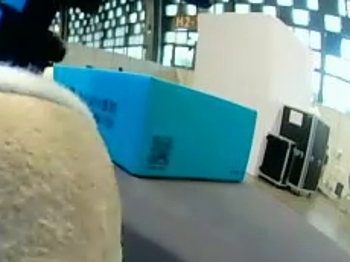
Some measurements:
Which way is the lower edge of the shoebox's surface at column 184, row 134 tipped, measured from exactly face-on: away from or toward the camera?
Away from the camera.
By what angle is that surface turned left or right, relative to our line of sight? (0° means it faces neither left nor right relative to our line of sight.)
45 degrees right.
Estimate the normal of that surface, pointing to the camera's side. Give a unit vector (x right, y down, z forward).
x=0.66, y=0.24, z=-0.71
